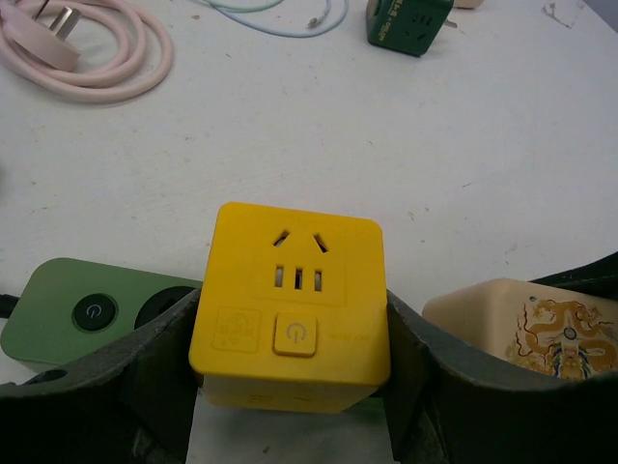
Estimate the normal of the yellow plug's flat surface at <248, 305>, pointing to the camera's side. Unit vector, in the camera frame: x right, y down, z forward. x=0.17, y=-0.46, z=-0.87
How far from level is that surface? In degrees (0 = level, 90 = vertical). 4°
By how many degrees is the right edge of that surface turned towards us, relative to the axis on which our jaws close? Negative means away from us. -10
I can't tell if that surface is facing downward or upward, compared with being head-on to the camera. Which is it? up
